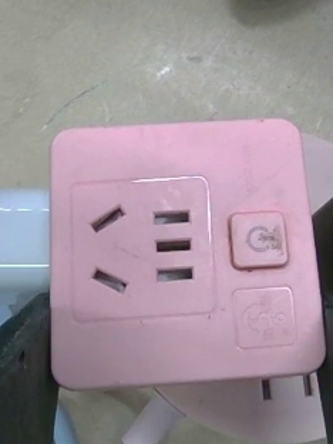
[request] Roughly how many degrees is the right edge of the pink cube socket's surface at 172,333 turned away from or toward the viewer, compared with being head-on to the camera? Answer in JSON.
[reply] {"direction": "toward", "degrees": 1}
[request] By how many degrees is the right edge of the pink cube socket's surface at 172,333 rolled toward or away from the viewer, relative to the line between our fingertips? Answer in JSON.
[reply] {"direction": "away", "degrees": 1}
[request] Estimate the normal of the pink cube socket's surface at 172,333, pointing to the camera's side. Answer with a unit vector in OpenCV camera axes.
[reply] [-0.03, -0.25, -0.97]
